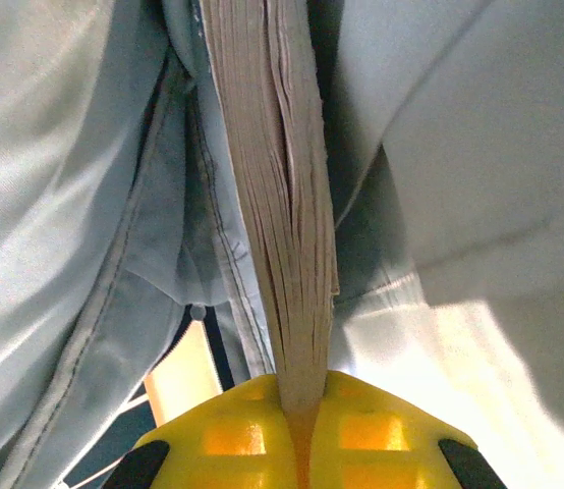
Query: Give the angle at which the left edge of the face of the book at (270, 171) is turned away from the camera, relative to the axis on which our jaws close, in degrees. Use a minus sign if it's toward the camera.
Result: -3
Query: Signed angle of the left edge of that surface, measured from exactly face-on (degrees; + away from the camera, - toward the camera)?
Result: 0
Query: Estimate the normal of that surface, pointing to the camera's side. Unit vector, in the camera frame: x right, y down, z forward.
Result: [0.02, -0.01, -1.00]
